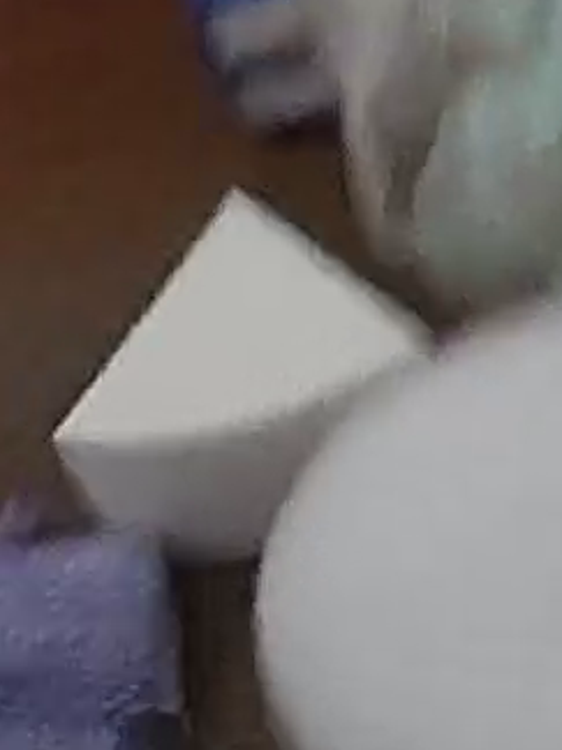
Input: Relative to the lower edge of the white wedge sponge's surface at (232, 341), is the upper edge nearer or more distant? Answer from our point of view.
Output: More distant
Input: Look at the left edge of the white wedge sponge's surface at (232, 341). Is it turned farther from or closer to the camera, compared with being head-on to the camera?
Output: Farther
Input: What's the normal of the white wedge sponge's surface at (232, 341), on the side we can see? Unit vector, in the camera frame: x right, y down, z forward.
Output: x=-0.32, y=-0.69, z=-0.65
